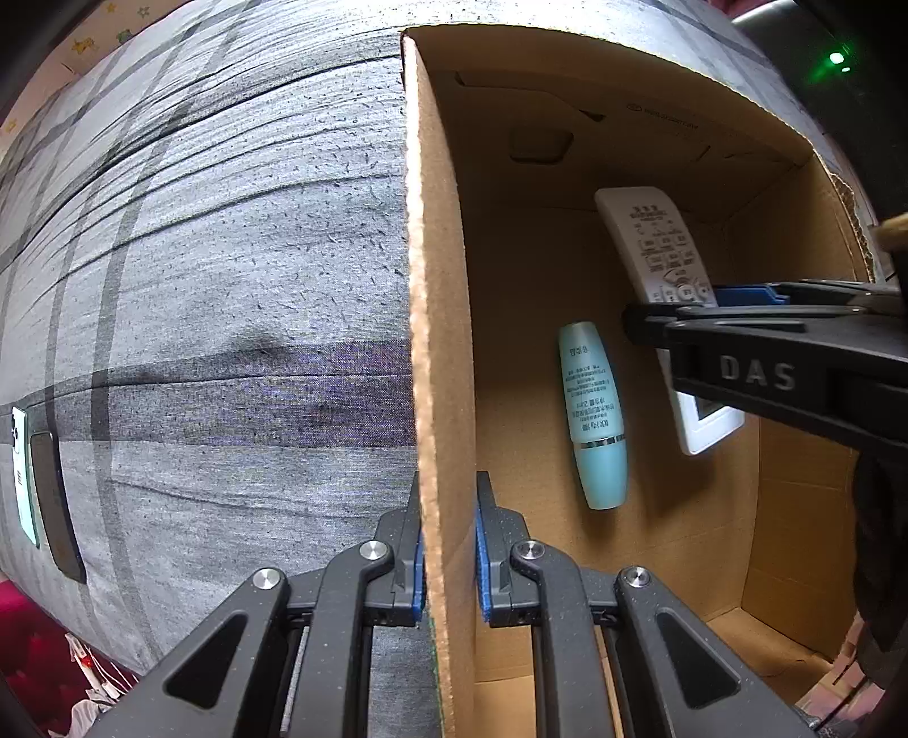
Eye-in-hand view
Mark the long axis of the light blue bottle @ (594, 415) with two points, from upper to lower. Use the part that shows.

(572, 323) and (608, 508)

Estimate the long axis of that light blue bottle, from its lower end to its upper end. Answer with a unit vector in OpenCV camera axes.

(-0.18, -0.97, 0.19)

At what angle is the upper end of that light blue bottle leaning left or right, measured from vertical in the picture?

Left by 11°

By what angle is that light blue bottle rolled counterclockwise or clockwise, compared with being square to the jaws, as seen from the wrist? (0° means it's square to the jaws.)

Counterclockwise by 12°

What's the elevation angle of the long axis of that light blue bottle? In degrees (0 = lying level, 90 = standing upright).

3°

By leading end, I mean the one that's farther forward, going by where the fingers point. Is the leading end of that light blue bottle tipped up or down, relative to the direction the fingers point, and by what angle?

Up by 67°

